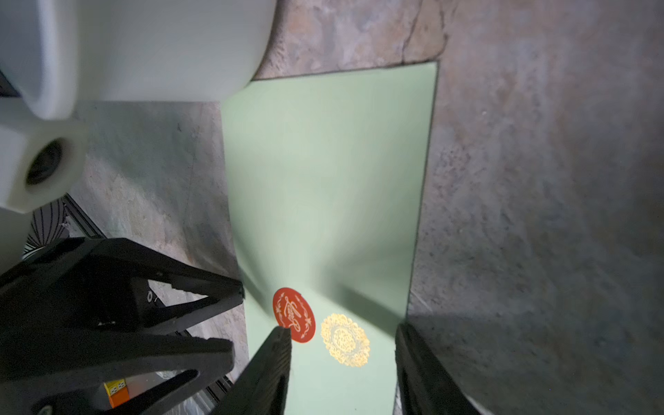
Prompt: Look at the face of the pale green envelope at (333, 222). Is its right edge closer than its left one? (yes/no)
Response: yes

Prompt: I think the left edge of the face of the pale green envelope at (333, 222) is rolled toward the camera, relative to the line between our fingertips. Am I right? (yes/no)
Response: no

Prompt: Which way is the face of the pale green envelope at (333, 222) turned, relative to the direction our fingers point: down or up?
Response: up

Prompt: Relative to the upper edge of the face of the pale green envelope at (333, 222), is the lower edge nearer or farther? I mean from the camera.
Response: farther

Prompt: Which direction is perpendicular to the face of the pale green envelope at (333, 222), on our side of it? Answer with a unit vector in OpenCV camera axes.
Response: (-0.52, 0.27, -0.81)

